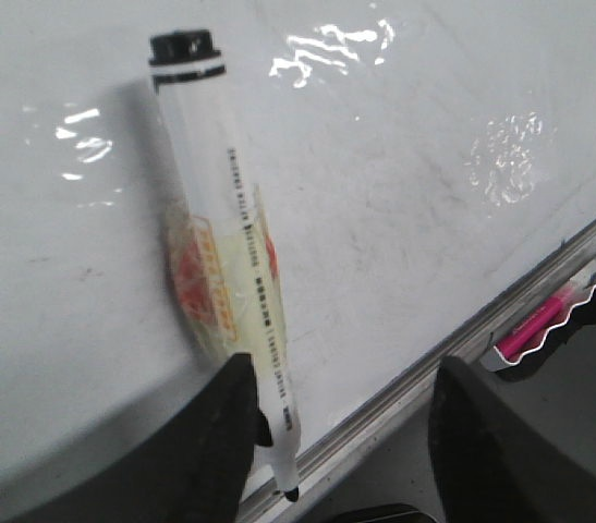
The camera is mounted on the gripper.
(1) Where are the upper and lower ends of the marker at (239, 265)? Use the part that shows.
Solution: (176, 31) and (298, 499)
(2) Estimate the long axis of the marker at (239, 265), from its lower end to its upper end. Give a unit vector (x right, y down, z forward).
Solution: x=-0.19, y=-0.89, z=-0.43
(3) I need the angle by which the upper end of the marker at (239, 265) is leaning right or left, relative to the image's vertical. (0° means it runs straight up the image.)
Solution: left by 15 deg
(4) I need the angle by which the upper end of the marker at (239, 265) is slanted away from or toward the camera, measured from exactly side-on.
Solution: toward the camera by 29 deg
